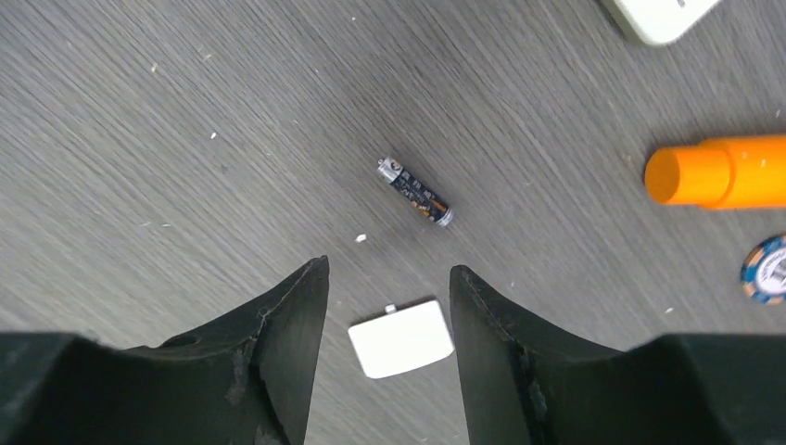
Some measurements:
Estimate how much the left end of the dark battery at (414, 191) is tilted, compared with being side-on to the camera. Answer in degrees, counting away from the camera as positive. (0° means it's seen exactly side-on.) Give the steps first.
Ends: left (379, 160); right (449, 222)
Axis, right to left (right, down, forward): (-0.74, -0.62, -0.27)
Result: -15
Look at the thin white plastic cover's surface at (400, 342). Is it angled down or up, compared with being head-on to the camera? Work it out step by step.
Normal (right, down, forward): (0.05, 0.25, -0.97)
Result: down
